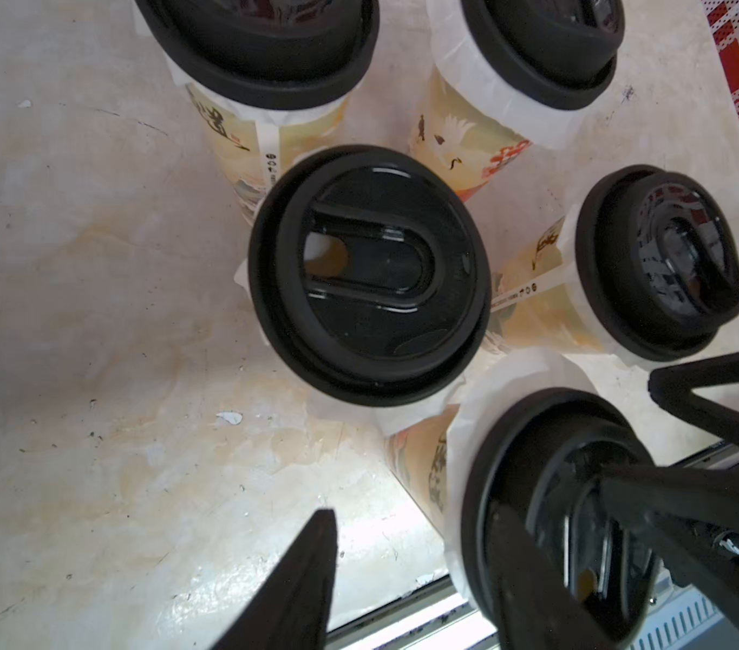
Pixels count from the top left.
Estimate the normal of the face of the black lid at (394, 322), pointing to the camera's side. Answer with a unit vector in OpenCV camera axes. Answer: x=0.22, y=-0.13, z=-0.97
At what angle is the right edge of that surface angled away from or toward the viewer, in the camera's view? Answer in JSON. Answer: {"direction": "away", "degrees": 17}
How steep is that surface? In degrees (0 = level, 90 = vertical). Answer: 2°
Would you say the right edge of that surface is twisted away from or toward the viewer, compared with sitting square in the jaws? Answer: away
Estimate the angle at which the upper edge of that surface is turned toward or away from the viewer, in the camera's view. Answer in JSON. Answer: {"direction": "away", "degrees": 8}
